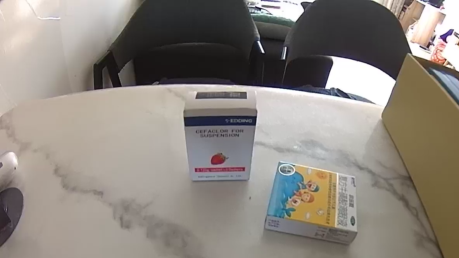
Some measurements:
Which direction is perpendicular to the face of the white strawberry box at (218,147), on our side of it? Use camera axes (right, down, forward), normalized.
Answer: (-0.01, 0.62, -0.78)
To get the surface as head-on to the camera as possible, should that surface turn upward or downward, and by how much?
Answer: Turn it up by 42°
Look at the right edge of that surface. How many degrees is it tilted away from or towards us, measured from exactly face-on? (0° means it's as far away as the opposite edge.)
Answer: Towards by 2°
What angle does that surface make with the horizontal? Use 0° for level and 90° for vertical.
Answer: 88°
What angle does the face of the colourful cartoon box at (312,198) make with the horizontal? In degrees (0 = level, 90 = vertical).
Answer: 1°
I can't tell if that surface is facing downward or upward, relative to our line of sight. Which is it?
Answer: Up
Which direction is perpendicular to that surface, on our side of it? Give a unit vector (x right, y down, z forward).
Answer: (0.00, -0.80, -0.60)
